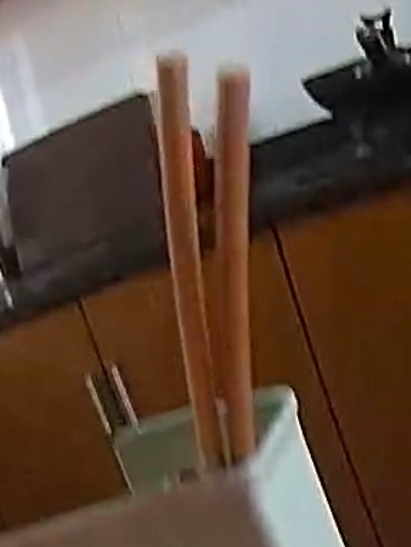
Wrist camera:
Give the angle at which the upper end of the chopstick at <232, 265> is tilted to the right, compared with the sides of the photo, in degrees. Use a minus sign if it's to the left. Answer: -1
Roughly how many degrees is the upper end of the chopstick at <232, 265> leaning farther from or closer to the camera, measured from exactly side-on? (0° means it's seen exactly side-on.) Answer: closer by 29°
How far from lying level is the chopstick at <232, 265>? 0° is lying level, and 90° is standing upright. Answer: 64°
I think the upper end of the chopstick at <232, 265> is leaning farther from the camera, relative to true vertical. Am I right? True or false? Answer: false
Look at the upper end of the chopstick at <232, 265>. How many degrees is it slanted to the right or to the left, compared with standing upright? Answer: right by 15°
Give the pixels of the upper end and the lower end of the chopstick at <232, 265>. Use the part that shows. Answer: <236, 67> and <243, 463>
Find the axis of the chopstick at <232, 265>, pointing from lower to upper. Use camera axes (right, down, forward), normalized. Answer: (-0.07, -0.88, -0.47)
